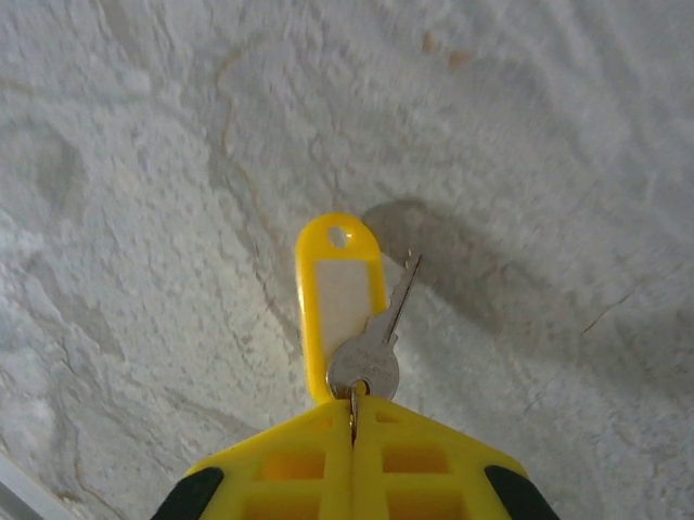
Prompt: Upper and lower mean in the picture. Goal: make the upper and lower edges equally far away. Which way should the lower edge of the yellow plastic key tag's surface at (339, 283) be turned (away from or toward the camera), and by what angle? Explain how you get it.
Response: Normal (right, down, forward): (0.13, -0.14, -0.98)
Result: turn it away from the camera by 5°

